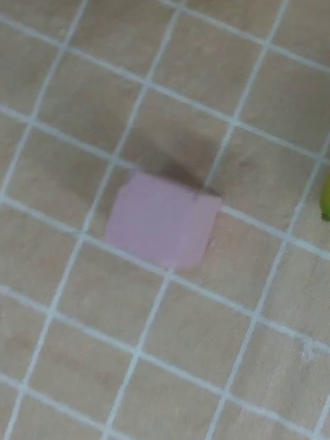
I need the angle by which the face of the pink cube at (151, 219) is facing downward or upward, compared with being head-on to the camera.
3° upward
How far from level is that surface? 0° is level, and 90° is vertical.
4°
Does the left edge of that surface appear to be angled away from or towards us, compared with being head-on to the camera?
away from us
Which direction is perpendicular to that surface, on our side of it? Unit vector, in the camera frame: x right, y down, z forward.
[-0.40, -0.04, -0.92]
